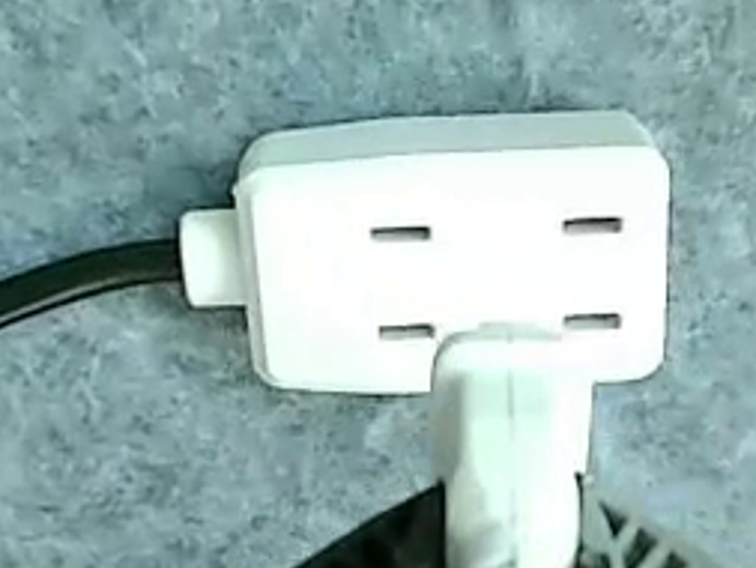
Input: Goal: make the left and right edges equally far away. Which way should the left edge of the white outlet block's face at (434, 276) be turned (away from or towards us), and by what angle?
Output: turn it away from us by 2°
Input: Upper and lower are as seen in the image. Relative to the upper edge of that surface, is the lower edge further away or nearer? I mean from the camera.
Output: further away
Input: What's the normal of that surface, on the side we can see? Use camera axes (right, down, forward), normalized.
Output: x=-0.01, y=0.35, z=-0.94
